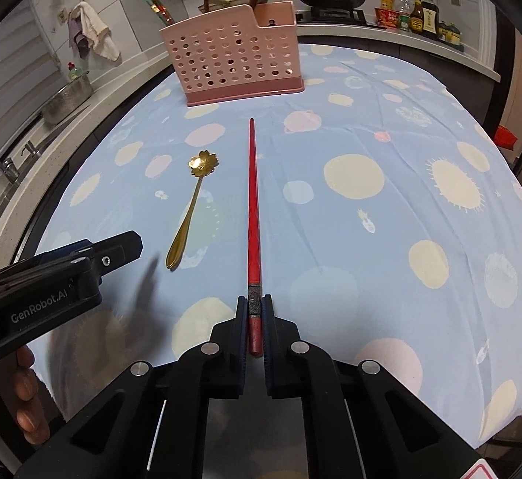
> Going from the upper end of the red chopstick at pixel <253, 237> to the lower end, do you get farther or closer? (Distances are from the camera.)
Closer
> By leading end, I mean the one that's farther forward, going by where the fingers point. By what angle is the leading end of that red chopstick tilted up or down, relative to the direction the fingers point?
Up by 42°
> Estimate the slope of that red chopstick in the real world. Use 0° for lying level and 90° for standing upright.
3°
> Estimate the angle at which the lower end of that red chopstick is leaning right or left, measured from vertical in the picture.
Right by 1°
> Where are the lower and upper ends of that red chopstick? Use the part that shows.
<255, 357> and <252, 118>
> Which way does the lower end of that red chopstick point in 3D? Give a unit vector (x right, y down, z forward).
[0.03, 0.82, -0.57]
